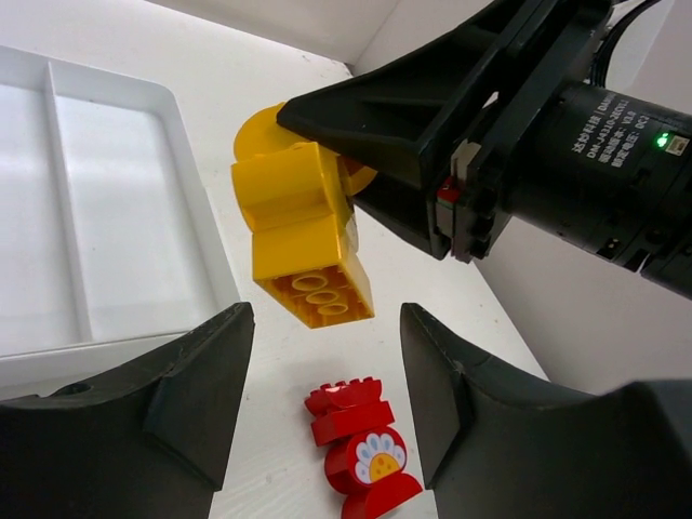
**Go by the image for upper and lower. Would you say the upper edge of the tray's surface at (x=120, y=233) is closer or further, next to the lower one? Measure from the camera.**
further

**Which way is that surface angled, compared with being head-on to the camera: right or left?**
right

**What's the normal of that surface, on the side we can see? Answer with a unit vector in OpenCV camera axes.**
[0.55, -0.54, -0.64]

